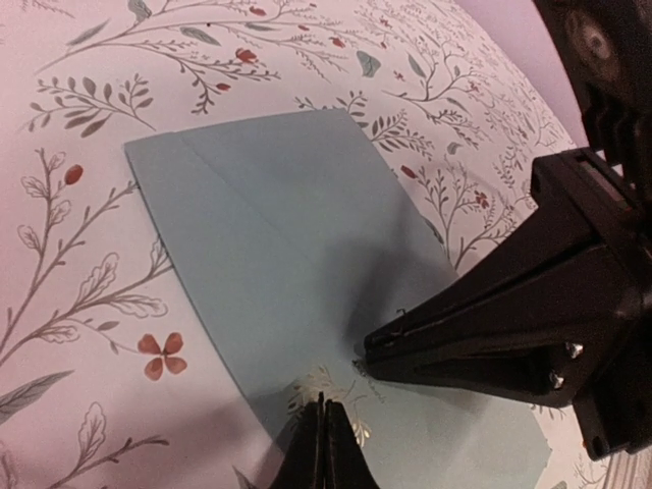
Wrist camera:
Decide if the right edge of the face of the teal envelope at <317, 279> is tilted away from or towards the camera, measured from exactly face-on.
away

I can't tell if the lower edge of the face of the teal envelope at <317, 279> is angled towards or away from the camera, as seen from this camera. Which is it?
towards

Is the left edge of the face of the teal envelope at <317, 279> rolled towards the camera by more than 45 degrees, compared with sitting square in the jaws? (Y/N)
N

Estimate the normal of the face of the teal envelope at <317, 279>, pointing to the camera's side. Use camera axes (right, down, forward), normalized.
[0.46, -0.41, -0.79]

